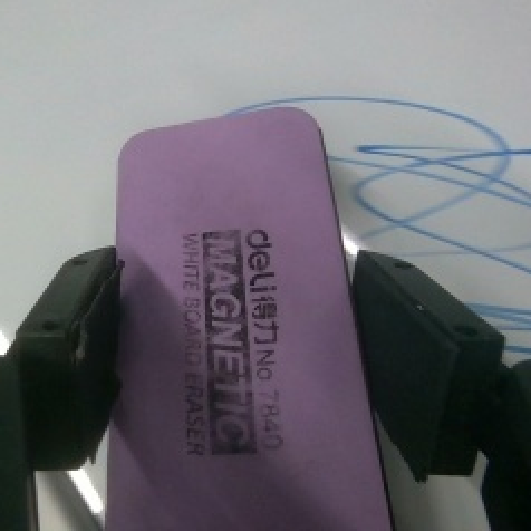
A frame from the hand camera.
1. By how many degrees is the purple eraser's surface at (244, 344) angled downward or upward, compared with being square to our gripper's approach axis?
up by 39 degrees
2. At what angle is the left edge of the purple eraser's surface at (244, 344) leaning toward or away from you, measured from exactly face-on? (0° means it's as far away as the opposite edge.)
away by 5 degrees
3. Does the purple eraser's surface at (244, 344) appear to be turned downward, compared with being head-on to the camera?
no
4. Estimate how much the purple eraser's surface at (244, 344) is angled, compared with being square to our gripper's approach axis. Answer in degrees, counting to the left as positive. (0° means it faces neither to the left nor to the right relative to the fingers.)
15
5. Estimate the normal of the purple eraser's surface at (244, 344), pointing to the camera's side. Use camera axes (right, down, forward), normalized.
(-0.05, -0.35, -0.94)
